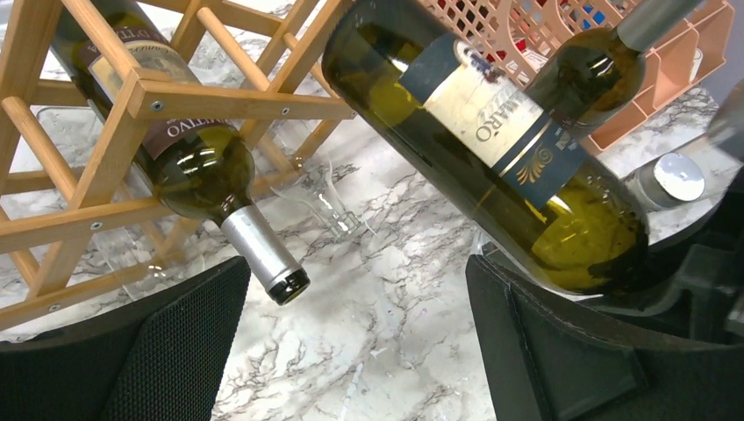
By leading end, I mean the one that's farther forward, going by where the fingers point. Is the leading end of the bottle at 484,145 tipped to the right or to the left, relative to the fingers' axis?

left

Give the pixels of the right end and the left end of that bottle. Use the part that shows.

637,285 and 342,16

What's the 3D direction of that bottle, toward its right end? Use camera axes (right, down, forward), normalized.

[0.71, 0.69, -0.11]

